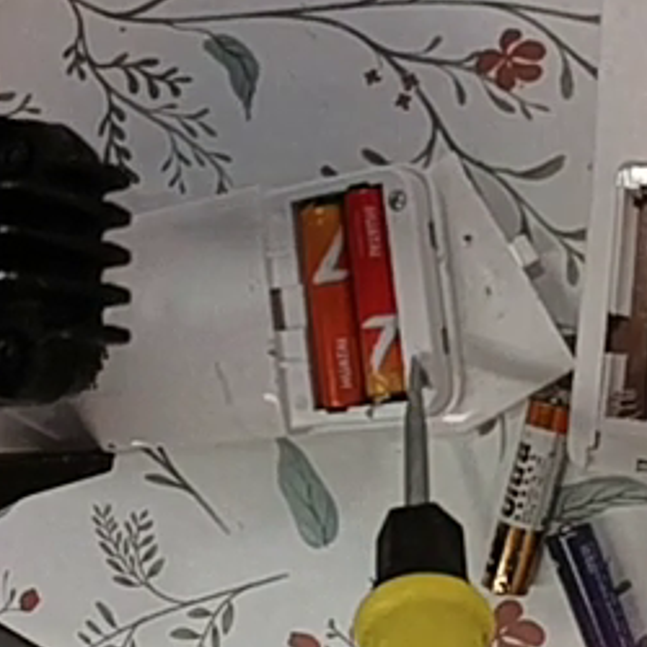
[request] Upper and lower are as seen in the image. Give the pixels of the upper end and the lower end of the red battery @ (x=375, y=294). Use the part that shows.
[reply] (x=362, y=186) and (x=388, y=401)
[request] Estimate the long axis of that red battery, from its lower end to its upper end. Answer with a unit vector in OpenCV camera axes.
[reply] [-0.12, -0.99, 0.07]
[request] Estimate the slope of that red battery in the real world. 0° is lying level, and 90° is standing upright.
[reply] 3°
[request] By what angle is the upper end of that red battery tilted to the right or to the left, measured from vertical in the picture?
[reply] 7° left
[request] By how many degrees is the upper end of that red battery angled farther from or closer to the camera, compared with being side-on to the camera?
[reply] 5° farther
